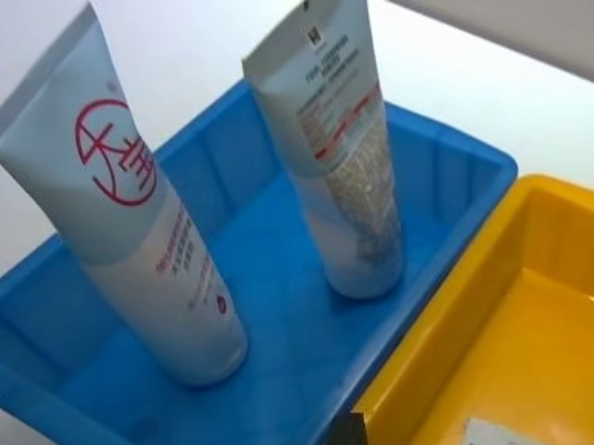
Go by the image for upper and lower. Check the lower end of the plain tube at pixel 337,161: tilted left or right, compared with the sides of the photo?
right
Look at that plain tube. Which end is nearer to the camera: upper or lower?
upper
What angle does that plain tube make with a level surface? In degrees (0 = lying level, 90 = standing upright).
84°
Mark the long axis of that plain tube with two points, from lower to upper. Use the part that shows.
370,298 and 298,1
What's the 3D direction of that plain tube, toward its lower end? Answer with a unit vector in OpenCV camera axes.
x=0.21, y=0.60, z=0.78
